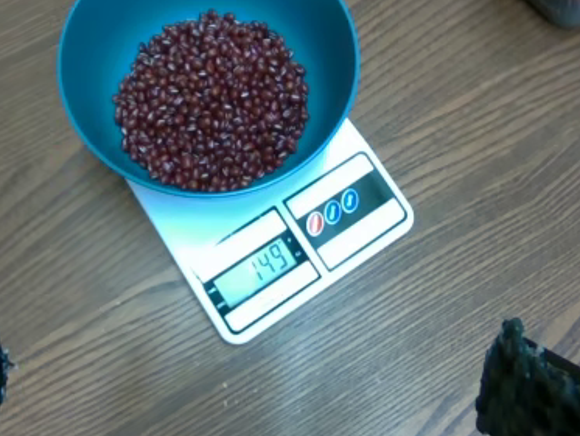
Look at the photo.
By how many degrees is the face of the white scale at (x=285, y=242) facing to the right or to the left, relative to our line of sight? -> Right by 7°.
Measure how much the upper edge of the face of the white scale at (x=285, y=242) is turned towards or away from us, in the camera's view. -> Away by 6°.
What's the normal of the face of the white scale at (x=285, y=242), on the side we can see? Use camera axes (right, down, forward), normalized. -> (0.13, -0.15, -0.98)
